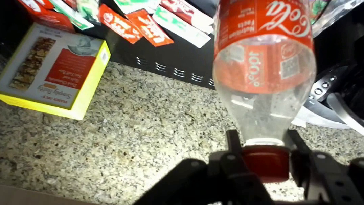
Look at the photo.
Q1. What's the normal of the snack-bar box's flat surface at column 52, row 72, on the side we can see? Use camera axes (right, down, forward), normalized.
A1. x=0.03, y=-0.44, z=-0.90

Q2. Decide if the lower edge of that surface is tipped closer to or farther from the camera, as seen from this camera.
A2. Closer to the camera.

